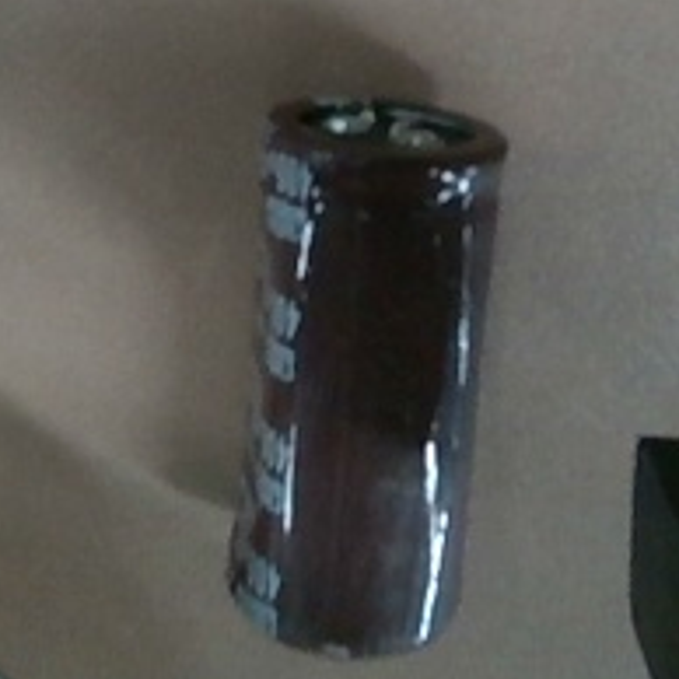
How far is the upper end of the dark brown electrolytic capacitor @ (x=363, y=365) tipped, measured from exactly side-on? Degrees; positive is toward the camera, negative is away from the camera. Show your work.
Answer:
Ends: upper (x=383, y=100); lower (x=341, y=655)
Axis, lower to upper (right, down, forward): (0.07, -0.91, -0.42)
Result: 27
